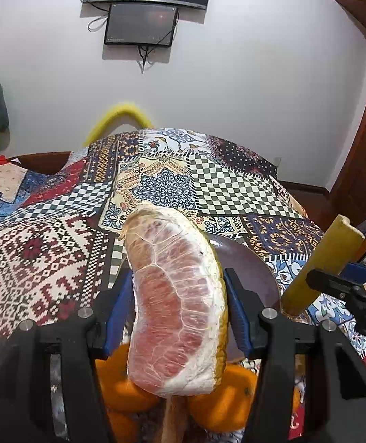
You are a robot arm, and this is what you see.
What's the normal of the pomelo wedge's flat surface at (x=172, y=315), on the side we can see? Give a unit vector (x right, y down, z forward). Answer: (-0.36, -0.34, -0.87)
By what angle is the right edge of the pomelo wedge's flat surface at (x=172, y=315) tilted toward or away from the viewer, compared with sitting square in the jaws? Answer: Toward the viewer by 23 deg
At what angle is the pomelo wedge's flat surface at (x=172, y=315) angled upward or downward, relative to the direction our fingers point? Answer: Upward by 37 deg
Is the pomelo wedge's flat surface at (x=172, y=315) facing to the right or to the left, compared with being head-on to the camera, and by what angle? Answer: To the left by 24 deg
